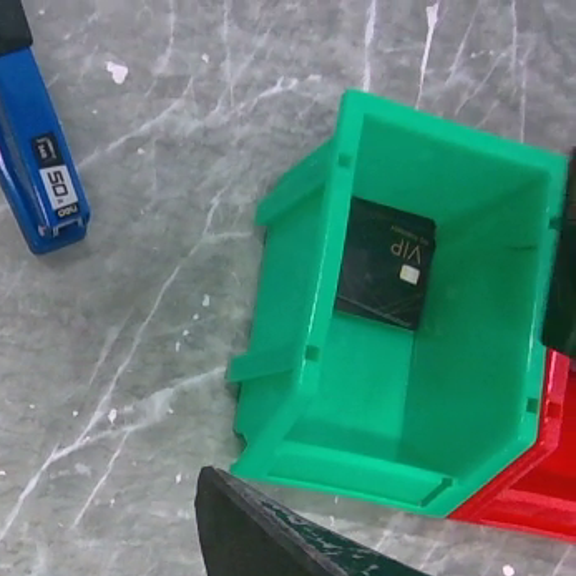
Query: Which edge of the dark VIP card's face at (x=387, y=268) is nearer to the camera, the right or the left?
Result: Left
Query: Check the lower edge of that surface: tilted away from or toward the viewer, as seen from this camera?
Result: Toward
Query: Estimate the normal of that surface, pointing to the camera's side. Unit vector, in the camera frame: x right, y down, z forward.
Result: [0.49, -0.19, -0.85]
